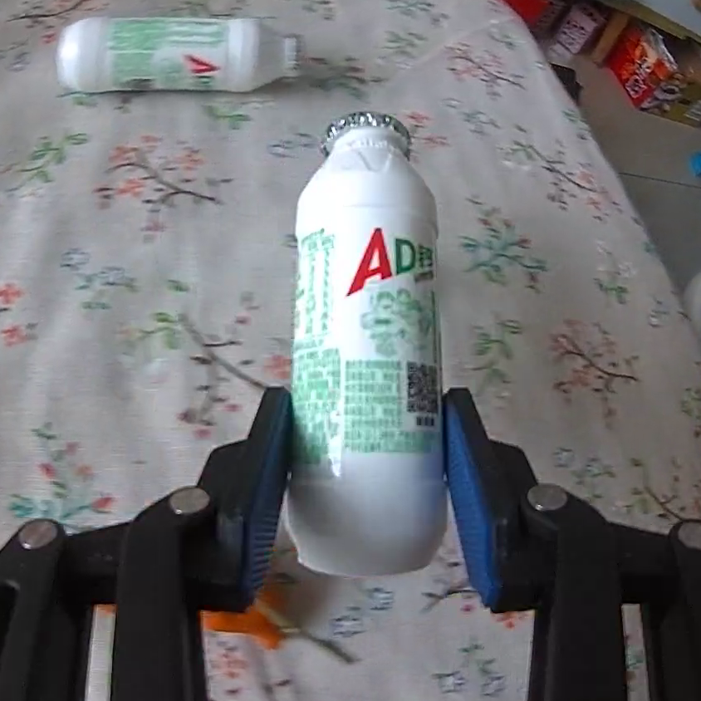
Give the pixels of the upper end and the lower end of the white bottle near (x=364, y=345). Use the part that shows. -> (x=361, y=113) and (x=368, y=575)
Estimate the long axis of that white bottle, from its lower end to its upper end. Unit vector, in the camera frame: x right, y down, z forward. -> x=-0.01, y=-0.97, z=0.23
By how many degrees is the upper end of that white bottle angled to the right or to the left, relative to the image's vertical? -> 1° left
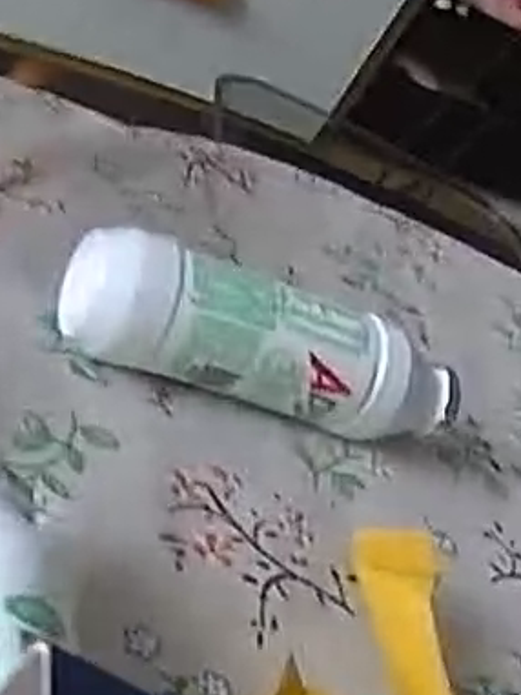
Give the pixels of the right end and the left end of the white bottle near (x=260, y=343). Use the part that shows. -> (x=453, y=419) and (x=63, y=278)
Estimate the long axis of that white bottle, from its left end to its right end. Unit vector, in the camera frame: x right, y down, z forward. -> x=0.85, y=0.31, z=0.42
